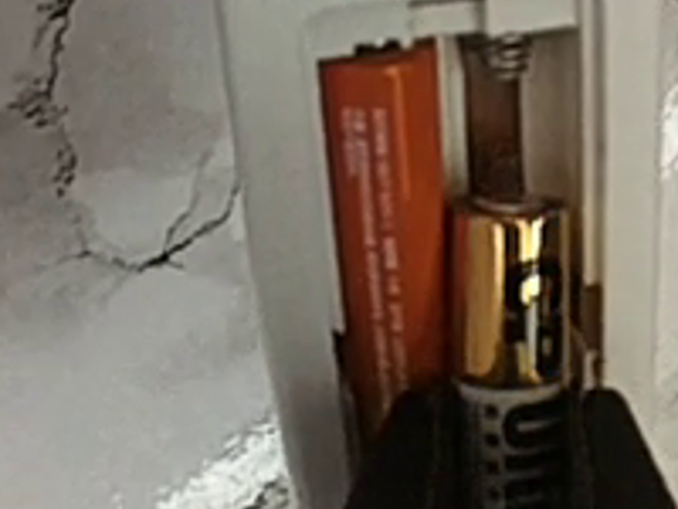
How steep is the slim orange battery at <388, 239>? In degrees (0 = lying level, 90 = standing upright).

12°

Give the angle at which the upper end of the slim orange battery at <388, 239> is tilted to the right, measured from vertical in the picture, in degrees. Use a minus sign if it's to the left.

-2

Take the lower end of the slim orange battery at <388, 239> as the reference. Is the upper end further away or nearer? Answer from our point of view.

nearer

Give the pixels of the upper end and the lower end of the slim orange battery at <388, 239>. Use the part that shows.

<383, 43> and <395, 435>

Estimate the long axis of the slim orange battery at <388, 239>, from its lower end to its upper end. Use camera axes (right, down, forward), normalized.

[-0.03, -0.90, -0.43]

